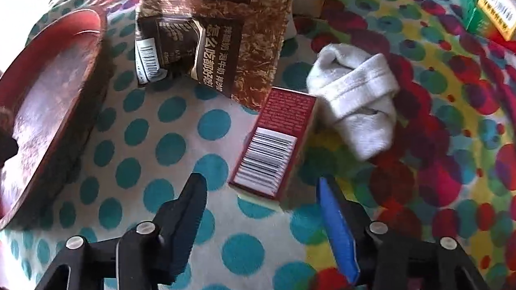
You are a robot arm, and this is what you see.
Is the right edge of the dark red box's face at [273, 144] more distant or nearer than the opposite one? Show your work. Normal (right, down, forward): (-0.20, -0.39, -0.90)
Result: Nearer.
